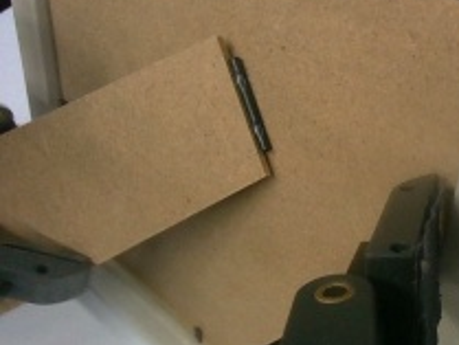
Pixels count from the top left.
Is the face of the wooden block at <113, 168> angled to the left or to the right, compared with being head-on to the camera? left
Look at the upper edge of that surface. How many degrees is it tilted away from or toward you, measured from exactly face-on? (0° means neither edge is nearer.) toward by 3 deg
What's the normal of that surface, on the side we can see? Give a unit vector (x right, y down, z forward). (-0.37, 0.05, -0.93)
